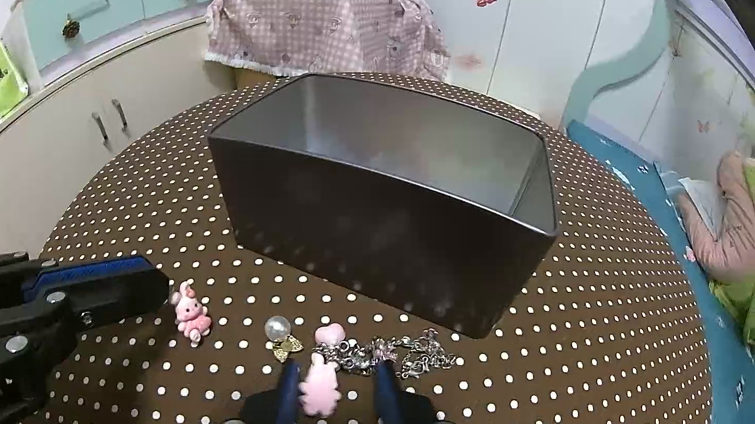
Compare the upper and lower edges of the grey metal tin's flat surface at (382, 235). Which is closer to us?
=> The upper edge
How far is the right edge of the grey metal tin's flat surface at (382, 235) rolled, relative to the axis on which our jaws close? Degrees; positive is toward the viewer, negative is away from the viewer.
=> 26
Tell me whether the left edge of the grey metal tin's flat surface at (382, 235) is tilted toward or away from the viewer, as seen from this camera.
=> Away from the viewer
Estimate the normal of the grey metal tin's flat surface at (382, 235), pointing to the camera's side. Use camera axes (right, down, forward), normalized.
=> x=-0.35, y=0.58, z=-0.74
